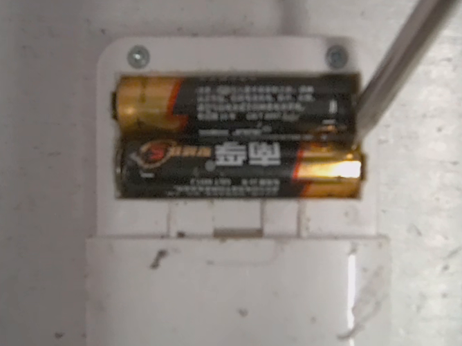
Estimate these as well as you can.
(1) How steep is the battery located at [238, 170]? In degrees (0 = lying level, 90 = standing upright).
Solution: 1°.
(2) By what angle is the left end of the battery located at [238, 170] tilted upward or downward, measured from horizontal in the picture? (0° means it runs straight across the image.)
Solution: 0°.
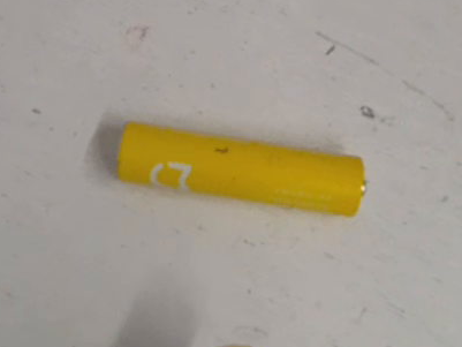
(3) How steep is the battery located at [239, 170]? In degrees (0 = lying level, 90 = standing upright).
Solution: 1°.
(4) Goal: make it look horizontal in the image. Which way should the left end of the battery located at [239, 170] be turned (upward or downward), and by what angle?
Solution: Turn it down by 9°.
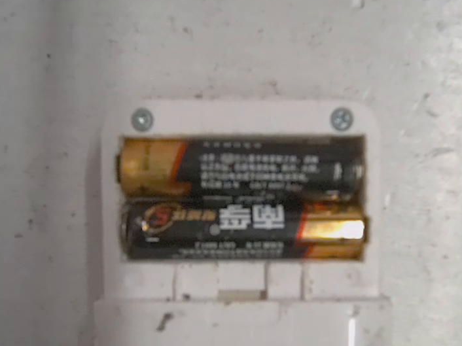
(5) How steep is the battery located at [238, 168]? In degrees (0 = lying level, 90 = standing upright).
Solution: 11°.
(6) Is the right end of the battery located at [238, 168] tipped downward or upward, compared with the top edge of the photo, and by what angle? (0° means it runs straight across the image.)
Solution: 0°.
